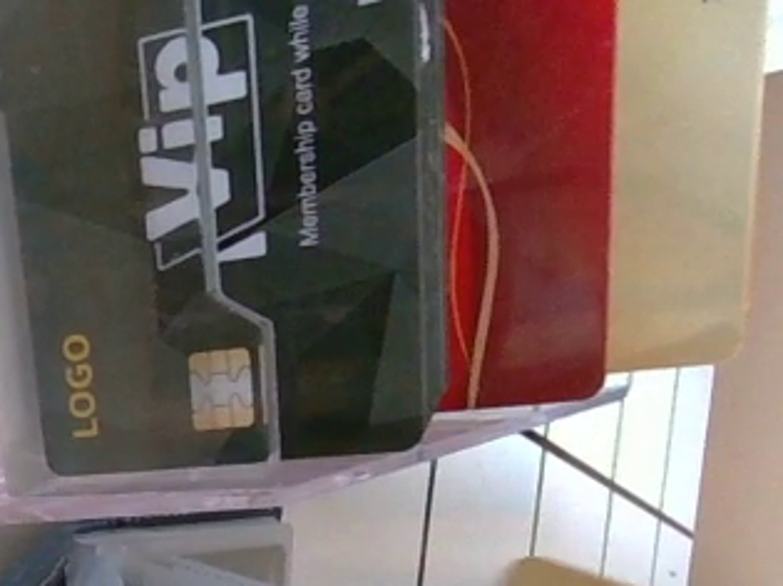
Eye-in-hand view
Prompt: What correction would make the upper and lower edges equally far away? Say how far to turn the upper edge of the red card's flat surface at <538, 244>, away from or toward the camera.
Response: Turn it 2 degrees toward the camera.

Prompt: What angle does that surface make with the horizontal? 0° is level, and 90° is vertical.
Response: 56 degrees.

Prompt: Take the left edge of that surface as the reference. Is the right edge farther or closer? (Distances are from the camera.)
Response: Farther.

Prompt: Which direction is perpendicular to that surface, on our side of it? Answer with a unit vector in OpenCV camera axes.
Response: x=0.19, y=0.00, z=-0.98

